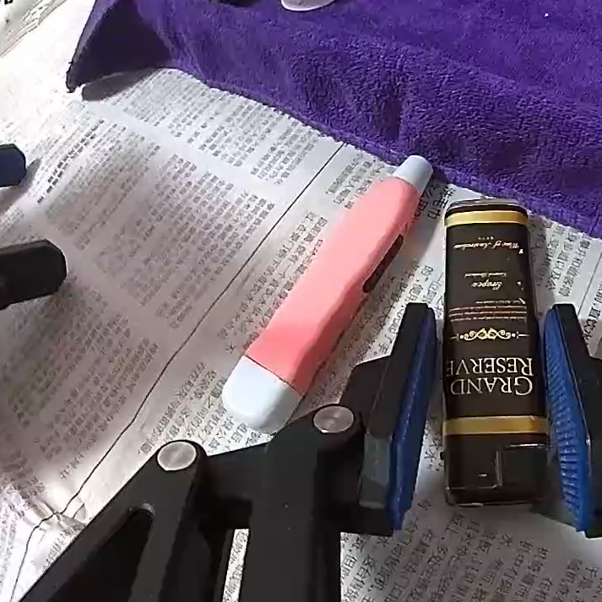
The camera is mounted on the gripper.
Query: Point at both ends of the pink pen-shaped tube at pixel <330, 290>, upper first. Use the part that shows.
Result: <423, 158> and <242, 424>
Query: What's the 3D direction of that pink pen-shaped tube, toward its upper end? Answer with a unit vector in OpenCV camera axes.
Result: (0.57, -0.80, 0.22)
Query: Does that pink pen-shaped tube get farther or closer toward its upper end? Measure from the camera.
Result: Farther.
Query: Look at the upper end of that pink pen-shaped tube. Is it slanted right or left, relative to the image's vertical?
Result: Right.
